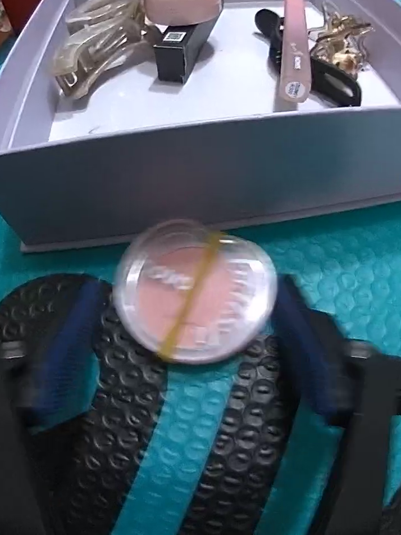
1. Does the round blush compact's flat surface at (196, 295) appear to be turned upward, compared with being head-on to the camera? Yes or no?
Yes.
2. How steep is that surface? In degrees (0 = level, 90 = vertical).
6°.
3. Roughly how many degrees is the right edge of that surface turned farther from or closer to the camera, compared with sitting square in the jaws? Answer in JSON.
{"direction": "closer", "degrees": 7}
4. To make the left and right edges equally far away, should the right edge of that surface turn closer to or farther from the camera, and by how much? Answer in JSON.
{"turn": "farther", "degrees": 6}
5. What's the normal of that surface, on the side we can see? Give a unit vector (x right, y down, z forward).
[-0.09, -0.30, -0.95]
